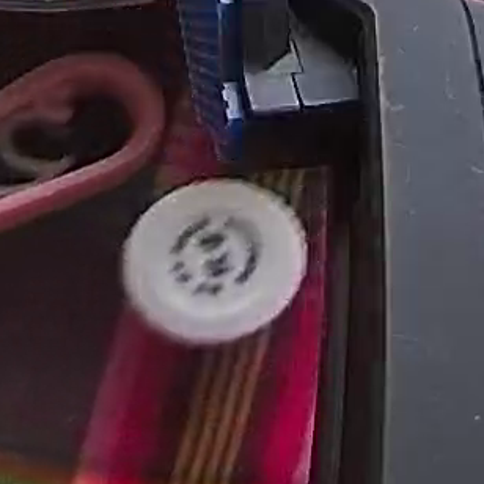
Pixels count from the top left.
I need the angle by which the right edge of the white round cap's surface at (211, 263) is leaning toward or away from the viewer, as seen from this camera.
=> away by 3 degrees
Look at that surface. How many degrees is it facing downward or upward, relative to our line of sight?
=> up by 3 degrees
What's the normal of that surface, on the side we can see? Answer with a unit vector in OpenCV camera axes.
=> [0.07, -0.08, -0.99]
